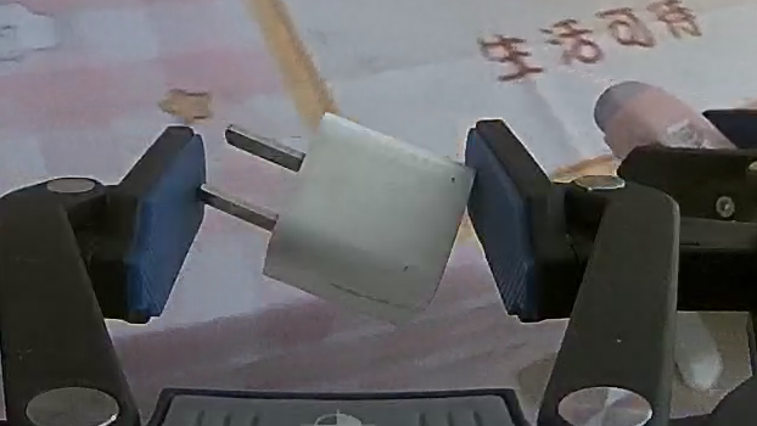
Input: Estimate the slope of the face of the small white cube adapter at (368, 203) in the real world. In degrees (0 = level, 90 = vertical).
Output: 16°
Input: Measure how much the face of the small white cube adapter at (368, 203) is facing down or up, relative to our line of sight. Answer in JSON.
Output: {"direction": "up", "degrees": 19}
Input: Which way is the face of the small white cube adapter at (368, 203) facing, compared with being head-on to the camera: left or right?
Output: right
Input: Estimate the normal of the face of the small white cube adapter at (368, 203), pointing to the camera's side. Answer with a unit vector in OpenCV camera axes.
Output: (0.17, -0.32, -0.93)
